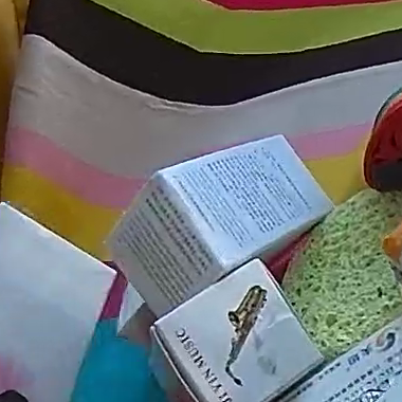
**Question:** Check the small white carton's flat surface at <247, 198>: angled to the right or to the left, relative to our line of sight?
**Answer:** To the right

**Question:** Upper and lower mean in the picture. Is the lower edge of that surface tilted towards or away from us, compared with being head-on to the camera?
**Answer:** Towards us

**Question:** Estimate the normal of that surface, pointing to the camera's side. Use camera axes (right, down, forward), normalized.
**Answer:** (0.56, -0.61, -0.56)

